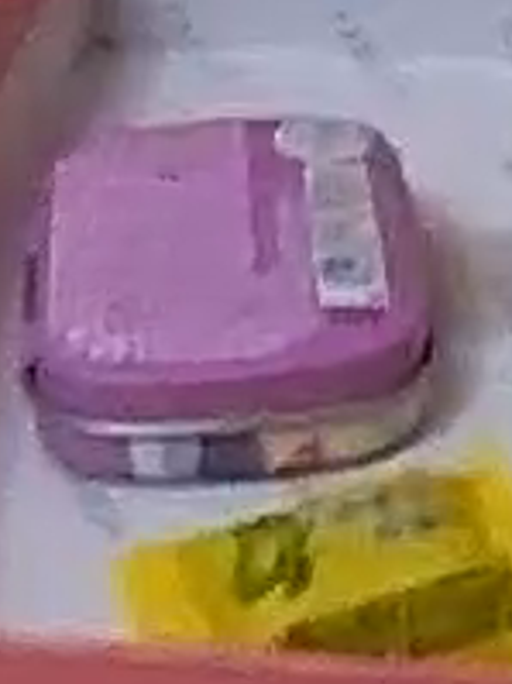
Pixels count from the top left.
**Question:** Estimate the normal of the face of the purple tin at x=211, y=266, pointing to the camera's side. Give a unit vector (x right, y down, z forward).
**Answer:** (-0.04, -0.80, -0.60)

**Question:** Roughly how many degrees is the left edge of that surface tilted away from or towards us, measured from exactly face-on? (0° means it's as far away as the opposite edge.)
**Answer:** 5 degrees away

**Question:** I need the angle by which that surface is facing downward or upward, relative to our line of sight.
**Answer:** 55 degrees up

